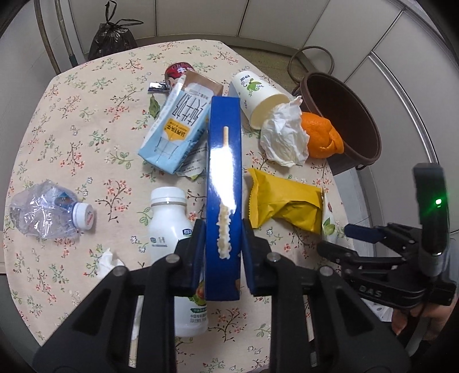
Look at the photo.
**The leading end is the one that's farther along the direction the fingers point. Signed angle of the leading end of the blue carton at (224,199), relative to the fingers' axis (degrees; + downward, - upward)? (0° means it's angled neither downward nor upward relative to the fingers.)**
-60

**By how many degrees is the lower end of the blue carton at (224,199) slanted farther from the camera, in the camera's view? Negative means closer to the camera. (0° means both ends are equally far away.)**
-12

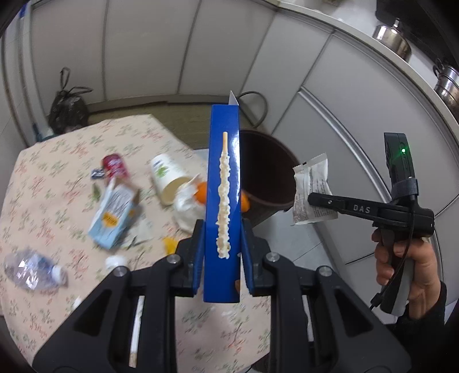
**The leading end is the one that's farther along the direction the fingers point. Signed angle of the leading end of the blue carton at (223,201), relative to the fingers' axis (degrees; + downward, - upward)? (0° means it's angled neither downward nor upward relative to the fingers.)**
-54

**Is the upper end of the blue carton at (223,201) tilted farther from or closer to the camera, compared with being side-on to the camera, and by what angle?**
Farther by 20 deg.

